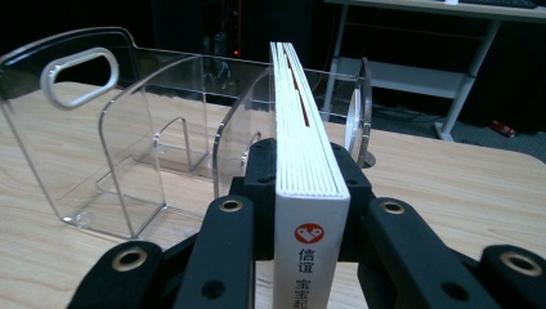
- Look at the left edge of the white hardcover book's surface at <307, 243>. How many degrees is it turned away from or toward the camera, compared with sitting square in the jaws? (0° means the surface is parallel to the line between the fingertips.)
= 2 degrees toward the camera
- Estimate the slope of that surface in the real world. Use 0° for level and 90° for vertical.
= 82 degrees
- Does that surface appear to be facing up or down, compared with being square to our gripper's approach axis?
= Down
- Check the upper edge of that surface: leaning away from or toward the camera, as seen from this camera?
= Toward the camera
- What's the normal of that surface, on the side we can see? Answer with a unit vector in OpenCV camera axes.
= x=0.04, y=0.45, z=-0.89
